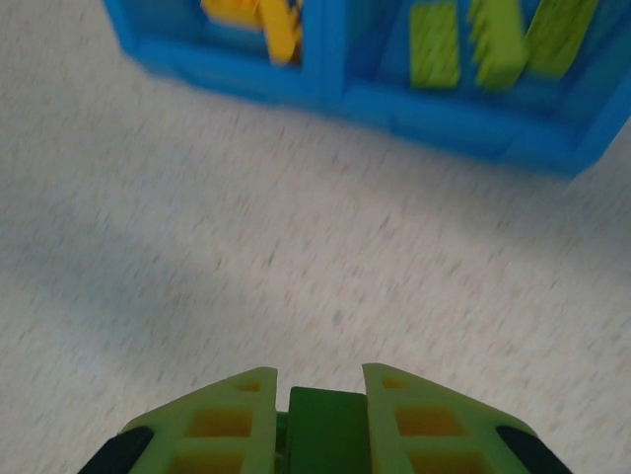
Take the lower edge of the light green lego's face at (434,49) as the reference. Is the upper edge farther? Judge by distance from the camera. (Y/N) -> Y
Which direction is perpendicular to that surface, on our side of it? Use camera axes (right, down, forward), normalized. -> (-0.21, -0.19, -0.96)
